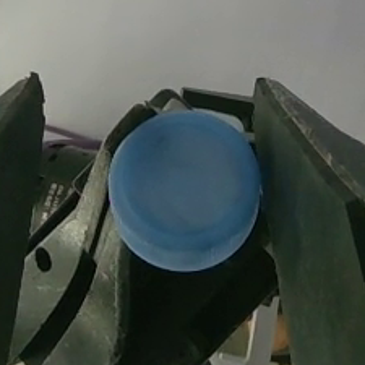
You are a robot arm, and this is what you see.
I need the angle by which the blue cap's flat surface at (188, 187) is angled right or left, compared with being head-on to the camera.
Left by 5°.
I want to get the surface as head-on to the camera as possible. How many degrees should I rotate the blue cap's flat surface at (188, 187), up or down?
Turn it down by 16°.
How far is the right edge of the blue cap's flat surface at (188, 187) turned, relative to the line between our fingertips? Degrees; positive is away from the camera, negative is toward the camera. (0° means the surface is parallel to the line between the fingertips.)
-7
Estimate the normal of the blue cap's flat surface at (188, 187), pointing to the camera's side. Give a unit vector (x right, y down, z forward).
x=-0.09, y=-0.27, z=-0.96
